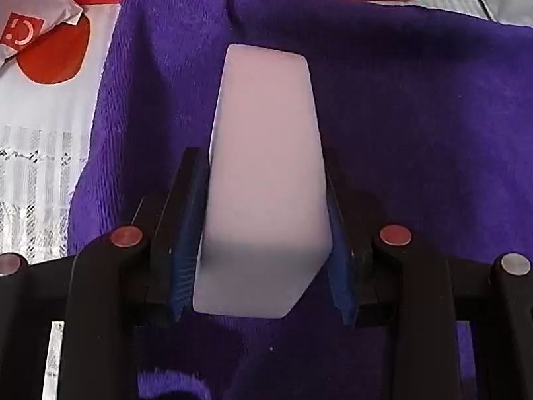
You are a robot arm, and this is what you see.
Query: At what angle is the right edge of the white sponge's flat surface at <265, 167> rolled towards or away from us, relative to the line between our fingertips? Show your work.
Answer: Normal (right, down, forward): [0.13, -0.42, -0.90]
Line between the fingertips: [1.00, 0.00, 0.03]
Result: Away from us by 6°
